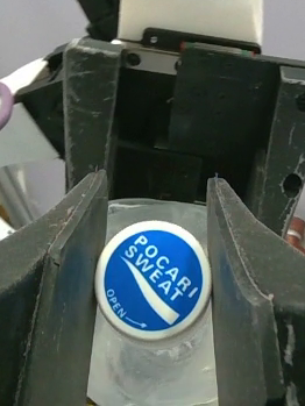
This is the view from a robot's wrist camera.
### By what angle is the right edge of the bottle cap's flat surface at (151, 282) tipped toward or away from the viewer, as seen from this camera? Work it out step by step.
Normal (right, down, forward): [-0.04, -0.29, -0.96]
Result: 2 degrees toward

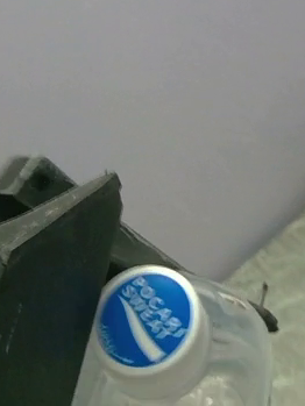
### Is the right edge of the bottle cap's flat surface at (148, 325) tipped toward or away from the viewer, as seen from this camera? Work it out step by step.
Normal (right, down, forward): [-0.21, -0.44, -0.88]
Result: toward

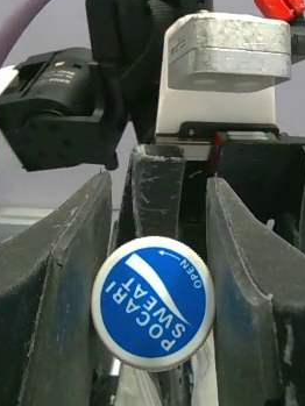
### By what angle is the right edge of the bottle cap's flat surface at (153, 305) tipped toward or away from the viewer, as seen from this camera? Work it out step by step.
Normal (right, down, forward): [-0.07, -0.13, -0.99]
Result: 4 degrees toward

